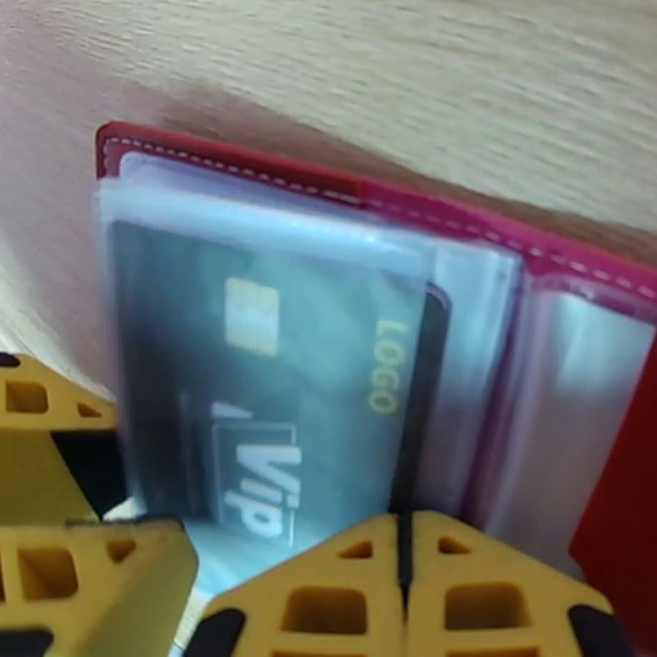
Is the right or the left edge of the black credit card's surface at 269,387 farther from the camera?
the left edge
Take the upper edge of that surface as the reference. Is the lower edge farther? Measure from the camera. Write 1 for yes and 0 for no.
1
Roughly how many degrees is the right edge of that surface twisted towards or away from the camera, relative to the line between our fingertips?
towards the camera by 19°
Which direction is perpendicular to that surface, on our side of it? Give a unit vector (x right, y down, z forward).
[-0.43, 0.38, -0.82]
